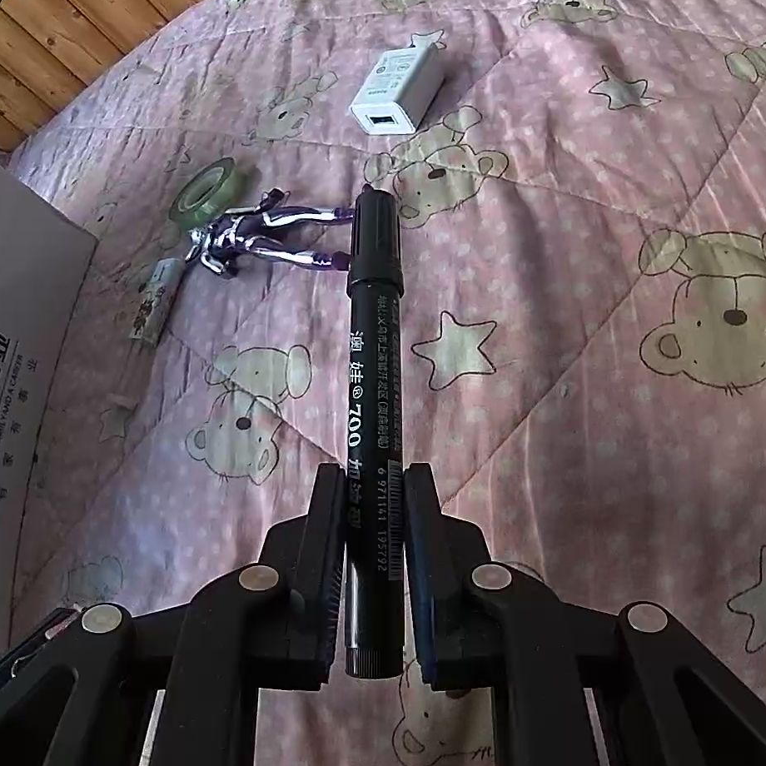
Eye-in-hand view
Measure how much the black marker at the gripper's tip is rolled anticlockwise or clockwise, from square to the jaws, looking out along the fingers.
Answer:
Clockwise by 1 deg
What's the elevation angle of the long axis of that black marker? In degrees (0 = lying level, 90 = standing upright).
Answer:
1 deg
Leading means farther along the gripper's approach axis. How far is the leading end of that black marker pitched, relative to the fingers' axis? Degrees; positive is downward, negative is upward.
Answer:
-51
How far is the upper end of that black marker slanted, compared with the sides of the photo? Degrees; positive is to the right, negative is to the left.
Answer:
1
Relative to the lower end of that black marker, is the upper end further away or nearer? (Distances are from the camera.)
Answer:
Further away
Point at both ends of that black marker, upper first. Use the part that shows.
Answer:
x=376, y=185 and x=372, y=678
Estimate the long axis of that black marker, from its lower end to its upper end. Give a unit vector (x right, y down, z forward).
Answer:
[0.00, -0.94, 0.34]
